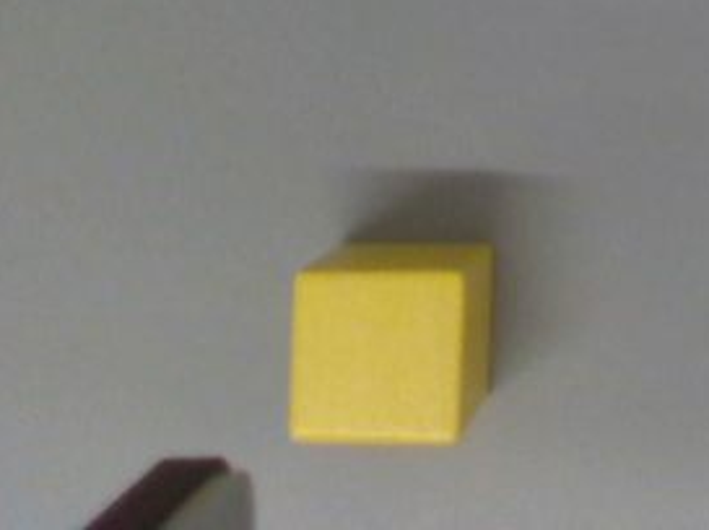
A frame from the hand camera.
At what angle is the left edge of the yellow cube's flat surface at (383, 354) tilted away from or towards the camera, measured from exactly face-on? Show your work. Normal (right, down, forward): [-0.15, 0.11, -0.98]
Result: away by 8°
